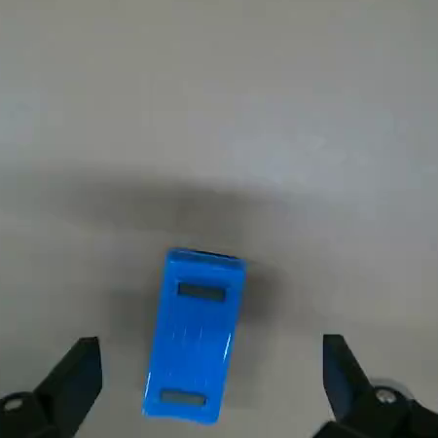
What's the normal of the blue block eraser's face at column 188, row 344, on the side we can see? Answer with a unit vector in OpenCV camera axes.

x=-0.03, y=0.11, z=-0.99

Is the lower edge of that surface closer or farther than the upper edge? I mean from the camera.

Farther.

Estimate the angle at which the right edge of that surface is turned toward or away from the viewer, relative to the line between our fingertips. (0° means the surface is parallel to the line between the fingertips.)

Away by 1 deg.

